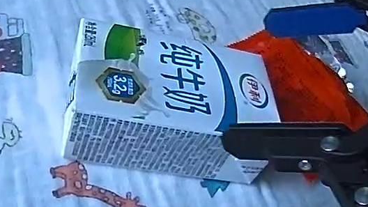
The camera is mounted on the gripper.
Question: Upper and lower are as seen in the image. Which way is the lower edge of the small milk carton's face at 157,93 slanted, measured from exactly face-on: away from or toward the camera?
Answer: Toward the camera.

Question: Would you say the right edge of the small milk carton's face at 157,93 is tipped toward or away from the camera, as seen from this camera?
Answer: Away from the camera.

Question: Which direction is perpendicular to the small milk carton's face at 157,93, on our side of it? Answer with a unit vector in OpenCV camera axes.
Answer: [0.35, -0.63, -0.70]

